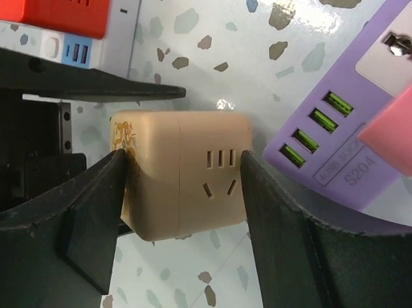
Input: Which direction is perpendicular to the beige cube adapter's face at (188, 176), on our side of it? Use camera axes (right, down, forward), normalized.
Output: (0.53, 0.18, -0.83)
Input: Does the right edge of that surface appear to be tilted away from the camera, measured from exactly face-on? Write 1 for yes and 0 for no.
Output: 1
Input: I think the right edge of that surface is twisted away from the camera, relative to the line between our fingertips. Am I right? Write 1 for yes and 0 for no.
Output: 1
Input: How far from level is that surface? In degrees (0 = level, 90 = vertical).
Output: 63 degrees.
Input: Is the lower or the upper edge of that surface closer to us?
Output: Upper.
